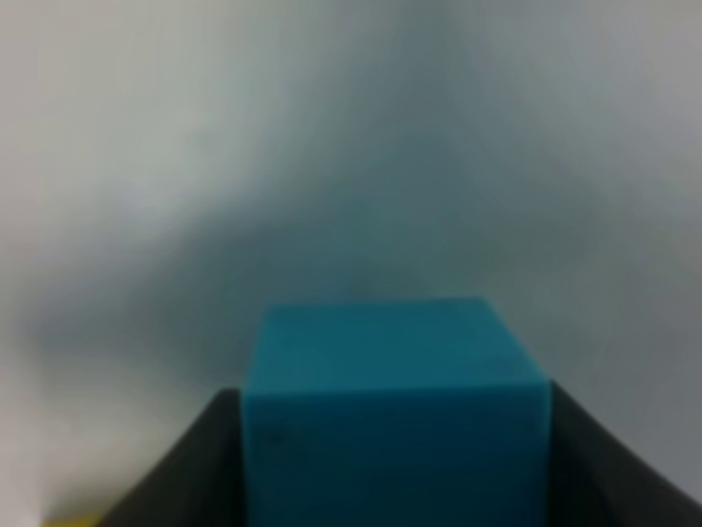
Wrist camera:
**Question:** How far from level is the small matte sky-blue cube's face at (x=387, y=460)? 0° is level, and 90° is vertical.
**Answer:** 7 degrees

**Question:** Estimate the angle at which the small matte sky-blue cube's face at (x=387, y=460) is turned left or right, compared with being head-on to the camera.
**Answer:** right by 7 degrees

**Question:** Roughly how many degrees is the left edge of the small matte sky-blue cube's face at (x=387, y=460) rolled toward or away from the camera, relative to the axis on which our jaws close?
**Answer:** toward by 2 degrees

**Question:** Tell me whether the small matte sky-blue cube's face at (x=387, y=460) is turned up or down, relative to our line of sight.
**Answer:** down

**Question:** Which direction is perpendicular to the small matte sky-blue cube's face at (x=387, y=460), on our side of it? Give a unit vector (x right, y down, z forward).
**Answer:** x=0.06, y=0.11, z=-0.99

